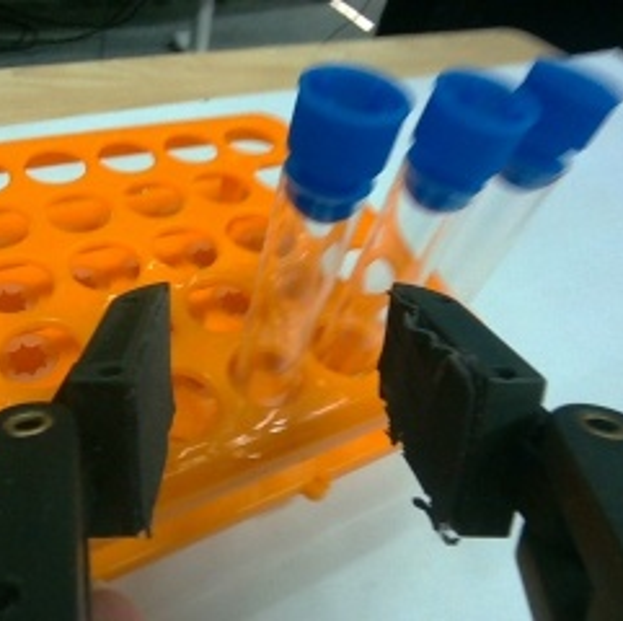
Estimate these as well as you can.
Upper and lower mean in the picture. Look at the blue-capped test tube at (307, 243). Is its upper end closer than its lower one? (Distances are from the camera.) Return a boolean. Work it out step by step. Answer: Ends: upper (361, 68); lower (257, 404)
Axis, lower to upper (right, down, forward): (0.23, -0.64, -0.74)
Result: True
